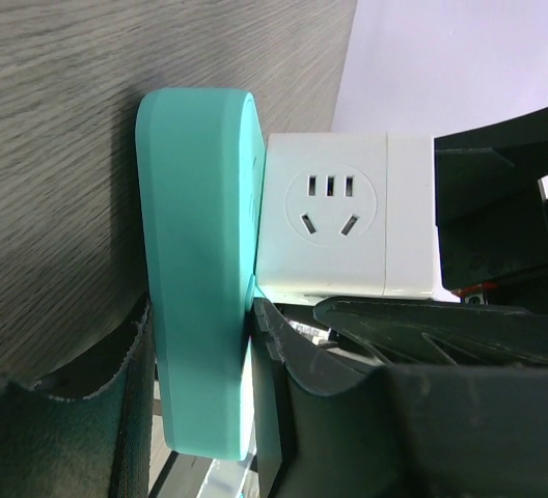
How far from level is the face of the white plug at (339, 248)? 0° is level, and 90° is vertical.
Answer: 88°
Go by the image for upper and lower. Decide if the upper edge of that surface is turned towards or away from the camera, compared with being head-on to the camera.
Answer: away
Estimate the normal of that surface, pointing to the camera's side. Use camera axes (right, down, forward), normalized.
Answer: [-0.06, -0.26, -0.96]
